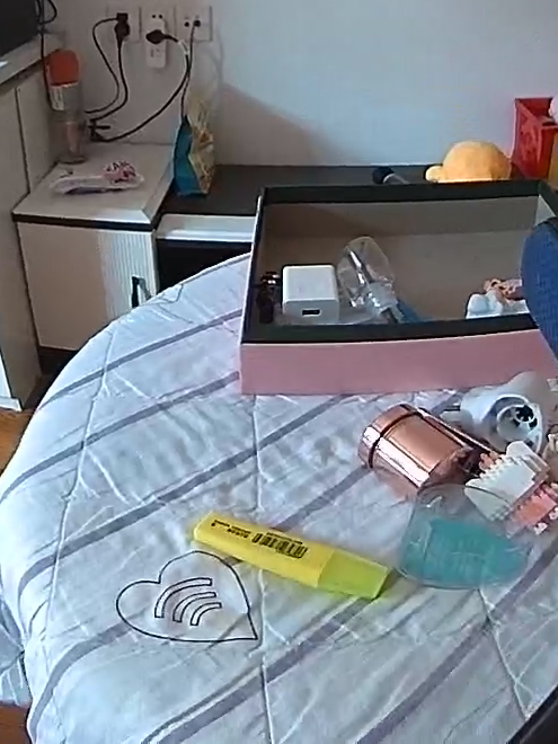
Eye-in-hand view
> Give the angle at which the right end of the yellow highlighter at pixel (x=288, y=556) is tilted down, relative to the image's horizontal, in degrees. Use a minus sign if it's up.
17
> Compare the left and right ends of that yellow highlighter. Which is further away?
The left end
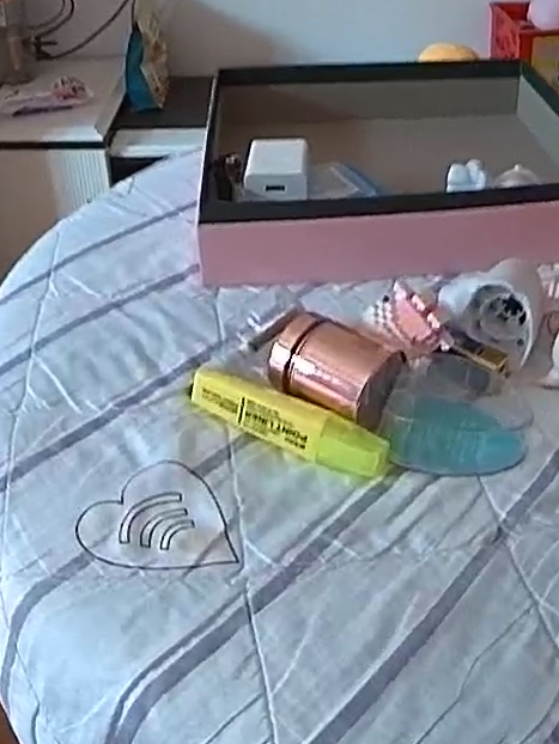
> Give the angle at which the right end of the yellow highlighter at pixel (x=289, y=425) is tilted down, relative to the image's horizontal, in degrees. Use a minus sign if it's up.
23
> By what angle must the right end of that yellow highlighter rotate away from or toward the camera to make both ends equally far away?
Turn it 24° away from the camera
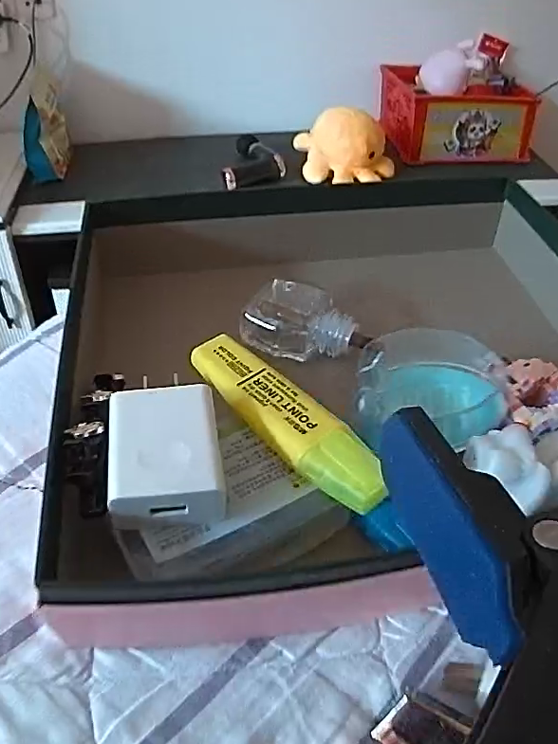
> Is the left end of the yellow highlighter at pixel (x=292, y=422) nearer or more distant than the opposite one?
More distant
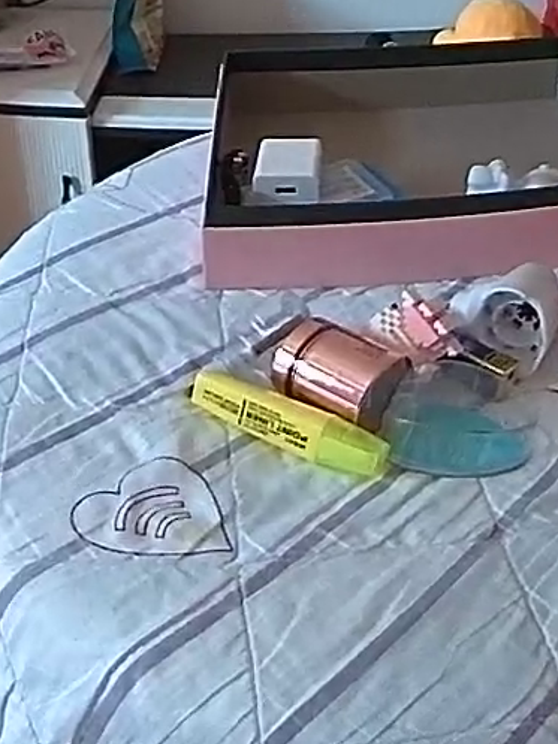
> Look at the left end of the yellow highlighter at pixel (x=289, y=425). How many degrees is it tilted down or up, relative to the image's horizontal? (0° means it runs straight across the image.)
23° up
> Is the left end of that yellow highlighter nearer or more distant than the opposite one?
More distant
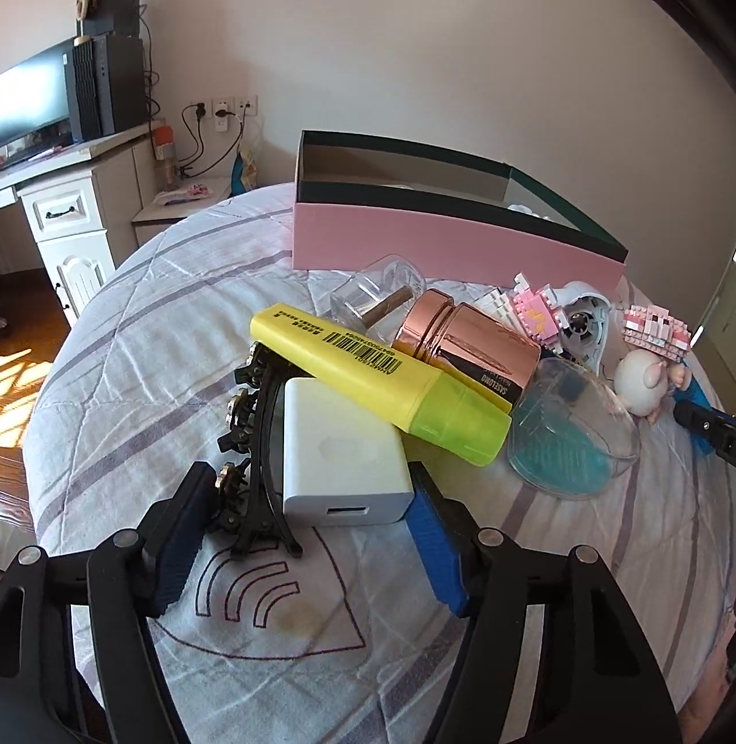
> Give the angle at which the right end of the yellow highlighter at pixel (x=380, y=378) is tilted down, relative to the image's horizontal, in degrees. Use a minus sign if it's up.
28
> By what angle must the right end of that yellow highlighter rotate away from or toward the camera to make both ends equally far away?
Turn it 25° away from the camera
